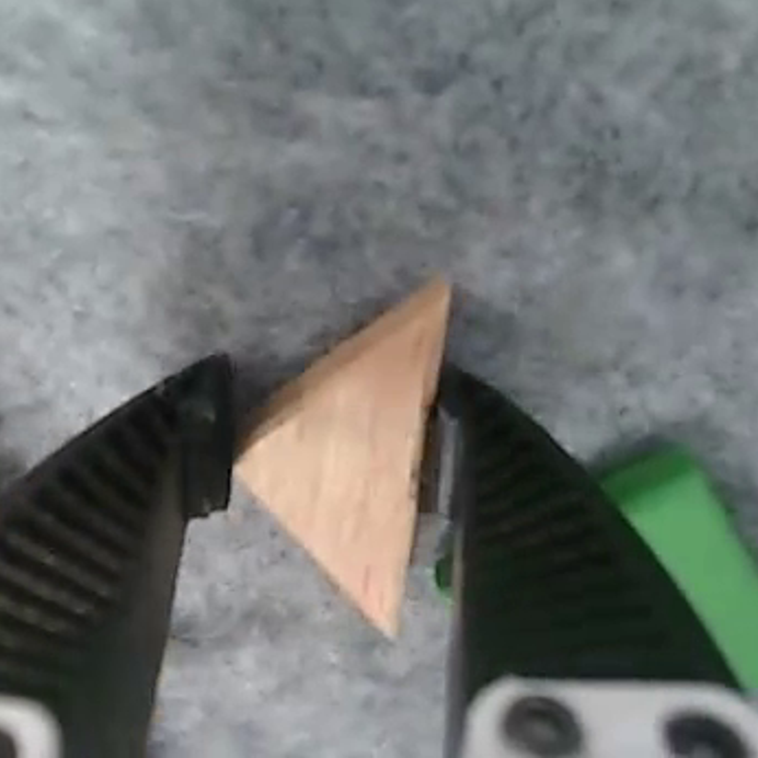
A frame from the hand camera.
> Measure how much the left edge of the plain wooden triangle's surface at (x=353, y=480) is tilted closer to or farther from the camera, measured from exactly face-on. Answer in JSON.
{"direction": "none", "degrees": 0}
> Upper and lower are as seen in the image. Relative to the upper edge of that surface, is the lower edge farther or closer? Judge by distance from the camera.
farther
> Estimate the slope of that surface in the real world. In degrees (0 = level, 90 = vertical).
5°
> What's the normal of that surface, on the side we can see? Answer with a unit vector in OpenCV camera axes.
[0.02, 0.43, -0.90]
